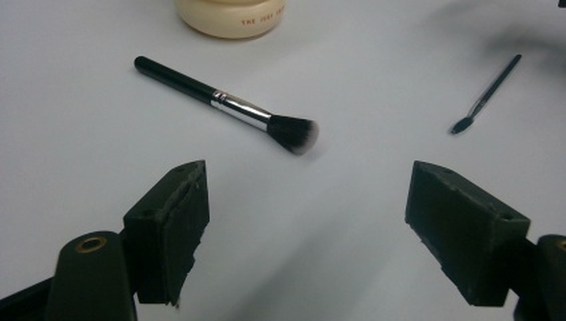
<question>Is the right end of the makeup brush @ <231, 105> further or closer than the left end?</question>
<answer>Closer.</answer>
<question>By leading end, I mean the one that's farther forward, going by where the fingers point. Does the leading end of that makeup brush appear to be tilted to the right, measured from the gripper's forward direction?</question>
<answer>No.</answer>
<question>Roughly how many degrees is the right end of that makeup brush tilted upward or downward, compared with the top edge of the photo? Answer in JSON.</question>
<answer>{"direction": "down", "degrees": 25}</answer>
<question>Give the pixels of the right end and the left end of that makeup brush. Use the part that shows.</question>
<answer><314, 144> and <134, 61></answer>
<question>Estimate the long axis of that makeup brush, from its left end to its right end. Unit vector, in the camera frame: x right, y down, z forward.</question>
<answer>(0.88, 0.43, -0.21)</answer>
